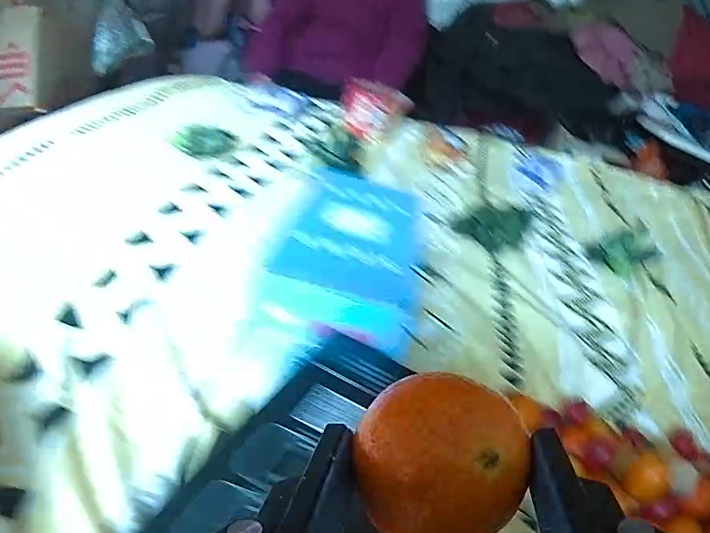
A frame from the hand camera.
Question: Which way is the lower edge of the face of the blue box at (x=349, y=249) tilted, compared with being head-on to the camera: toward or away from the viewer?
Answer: toward

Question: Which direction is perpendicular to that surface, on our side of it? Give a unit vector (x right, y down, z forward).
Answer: (0.23, -0.84, -0.49)

